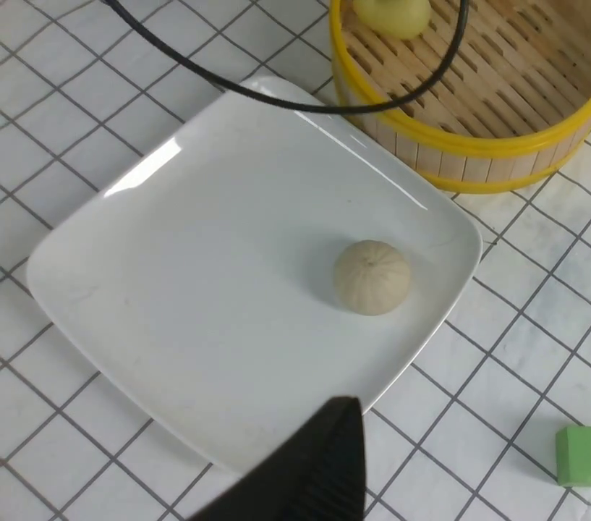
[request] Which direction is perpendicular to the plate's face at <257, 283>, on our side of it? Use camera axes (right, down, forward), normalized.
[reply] [-0.14, -0.40, -0.91]
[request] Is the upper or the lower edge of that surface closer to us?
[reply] lower
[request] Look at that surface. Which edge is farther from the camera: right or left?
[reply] left
